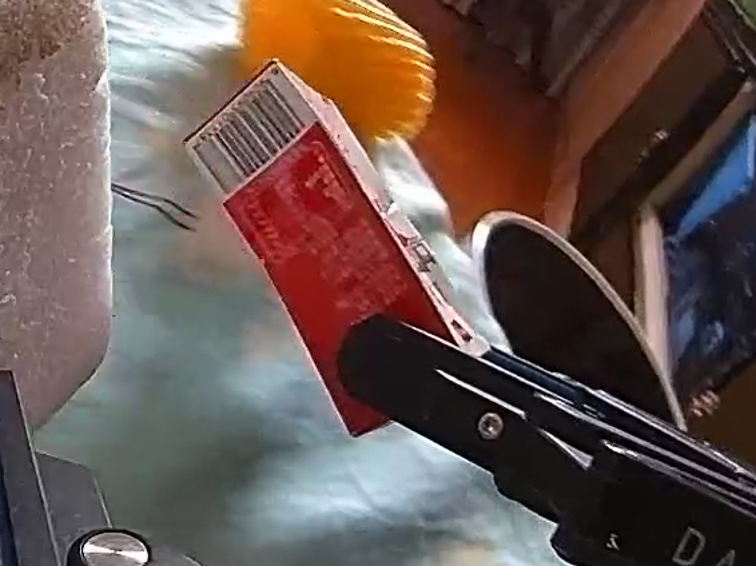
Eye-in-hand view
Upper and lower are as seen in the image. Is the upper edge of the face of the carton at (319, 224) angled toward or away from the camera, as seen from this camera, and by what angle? 3 degrees away
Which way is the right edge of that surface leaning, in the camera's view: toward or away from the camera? toward
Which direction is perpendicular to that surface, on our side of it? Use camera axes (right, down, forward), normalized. x=-0.22, y=0.01, z=-0.98
